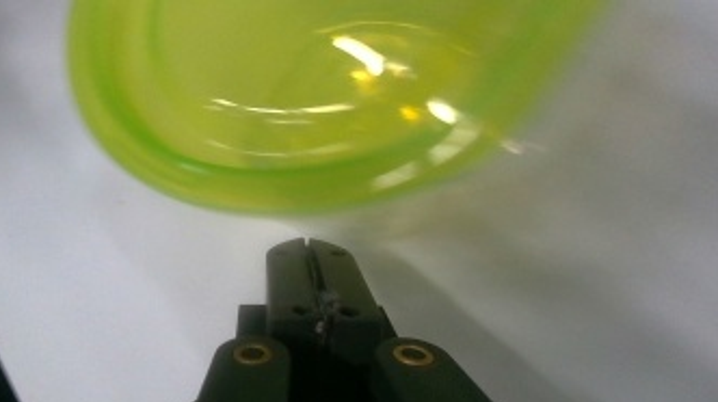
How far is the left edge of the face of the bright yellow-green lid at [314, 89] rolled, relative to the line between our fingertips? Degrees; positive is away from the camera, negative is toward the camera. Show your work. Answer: Normal (right, down, forward): x=-0.16, y=-0.37, z=-0.91
Line between the fingertips: x=0.98, y=0.02, z=0.21
Result: 21
